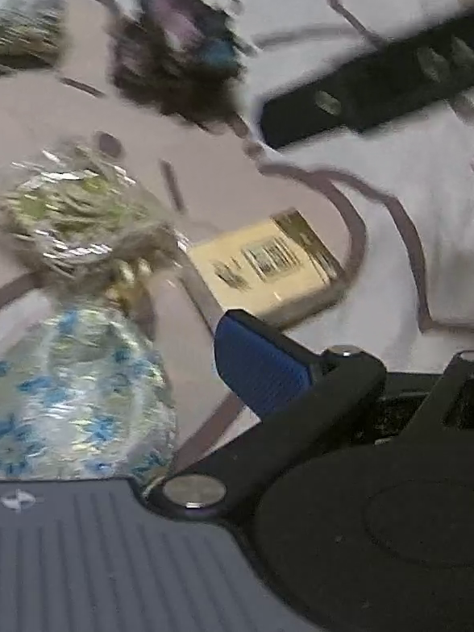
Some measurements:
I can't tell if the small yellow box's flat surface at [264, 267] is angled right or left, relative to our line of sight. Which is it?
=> right
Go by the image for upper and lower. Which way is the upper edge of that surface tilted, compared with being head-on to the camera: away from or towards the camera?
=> away from the camera
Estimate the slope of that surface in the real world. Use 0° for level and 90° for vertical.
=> 8°
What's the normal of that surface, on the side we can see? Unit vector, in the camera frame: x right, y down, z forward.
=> x=0.19, y=-0.55, z=-0.81
